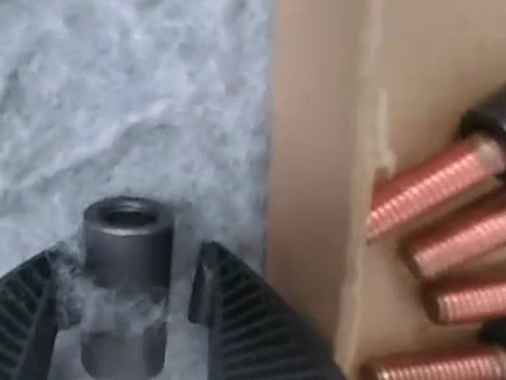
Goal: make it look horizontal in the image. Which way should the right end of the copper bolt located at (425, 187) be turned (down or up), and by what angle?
turn it down by 30 degrees
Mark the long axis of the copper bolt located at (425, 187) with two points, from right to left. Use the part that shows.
(499, 144) and (358, 226)
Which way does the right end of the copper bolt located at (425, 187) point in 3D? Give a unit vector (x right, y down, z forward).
(0.84, -0.54, -0.05)
